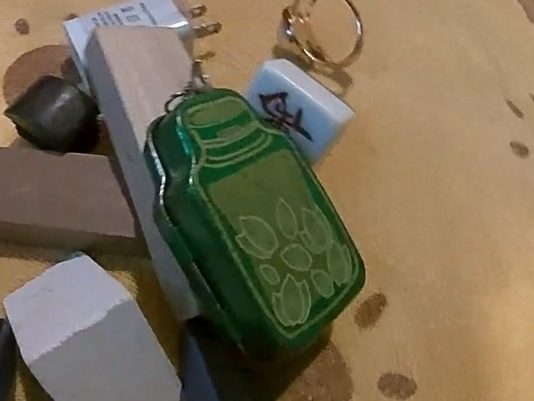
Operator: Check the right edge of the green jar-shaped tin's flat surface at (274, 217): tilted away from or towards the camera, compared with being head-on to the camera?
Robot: Away from the camera.
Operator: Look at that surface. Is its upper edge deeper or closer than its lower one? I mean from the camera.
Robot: Deeper.
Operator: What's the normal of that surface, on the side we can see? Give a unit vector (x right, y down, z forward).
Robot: (0.56, -0.36, -0.74)
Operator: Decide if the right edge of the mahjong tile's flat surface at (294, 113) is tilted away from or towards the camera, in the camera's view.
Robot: Towards the camera.
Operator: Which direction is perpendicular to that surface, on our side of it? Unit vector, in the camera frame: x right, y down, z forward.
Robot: (-0.25, 0.20, -0.95)
